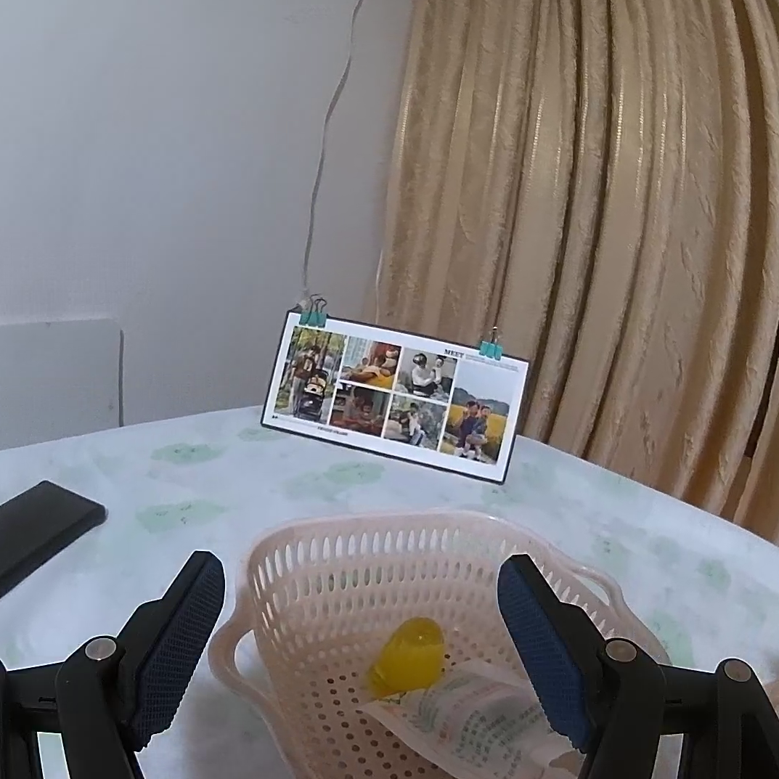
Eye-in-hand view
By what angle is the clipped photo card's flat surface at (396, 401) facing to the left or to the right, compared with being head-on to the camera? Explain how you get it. Normal (right, down, forward): [-0.09, -0.11, -0.99]
Result: 4° left.
